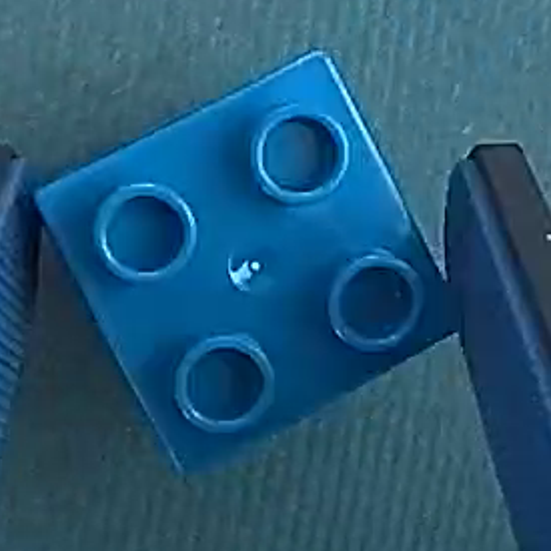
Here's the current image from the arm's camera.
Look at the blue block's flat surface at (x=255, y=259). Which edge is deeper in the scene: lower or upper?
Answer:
Lower.
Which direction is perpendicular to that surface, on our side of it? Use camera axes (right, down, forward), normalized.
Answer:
(0.09, 0.19, -0.98)
